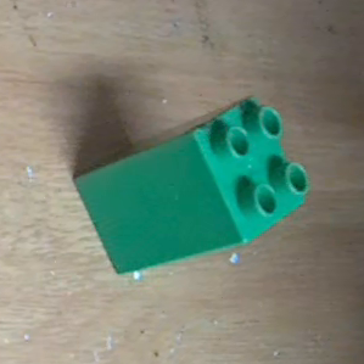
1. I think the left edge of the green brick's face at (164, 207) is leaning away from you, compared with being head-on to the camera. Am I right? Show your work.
Normal (right, down, forward): [-0.46, 0.27, -0.84]
Result: Yes
